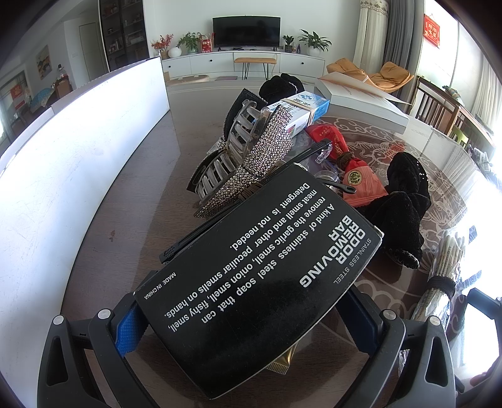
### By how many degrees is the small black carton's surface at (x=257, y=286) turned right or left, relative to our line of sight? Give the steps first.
Normal (right, down, forward): (-0.08, -0.52, -0.85)
Result: 3° left.

